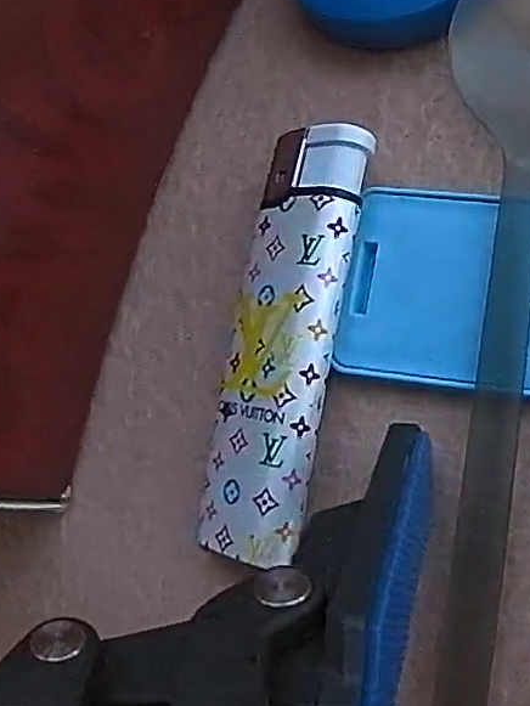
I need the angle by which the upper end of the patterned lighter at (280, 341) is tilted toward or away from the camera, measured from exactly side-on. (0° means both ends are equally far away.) 6 deg away
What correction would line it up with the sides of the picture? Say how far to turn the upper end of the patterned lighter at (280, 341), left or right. turn it 11 deg left
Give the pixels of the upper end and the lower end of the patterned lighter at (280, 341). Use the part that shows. (331, 119) and (243, 564)
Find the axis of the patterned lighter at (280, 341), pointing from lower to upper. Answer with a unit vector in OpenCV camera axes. [0.20, -0.98, 0.07]
